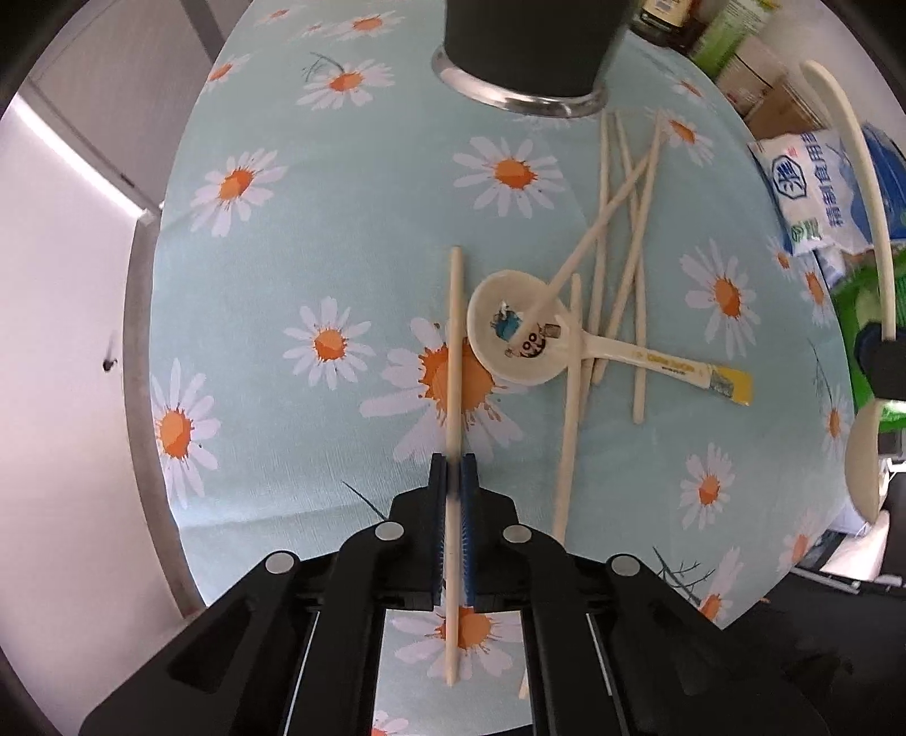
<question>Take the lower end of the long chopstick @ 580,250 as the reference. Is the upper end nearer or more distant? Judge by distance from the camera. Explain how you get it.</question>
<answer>Ends: upper 648,156; lower 509,345
Axis, lower to upper (right, down, forward): (0.61, -0.77, 0.19)
Result: More distant.</answer>
